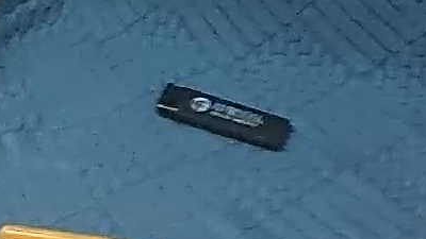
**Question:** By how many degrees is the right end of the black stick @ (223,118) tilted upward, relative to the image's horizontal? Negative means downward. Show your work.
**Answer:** Ends: right (290,139); left (156,96)
Result: -18

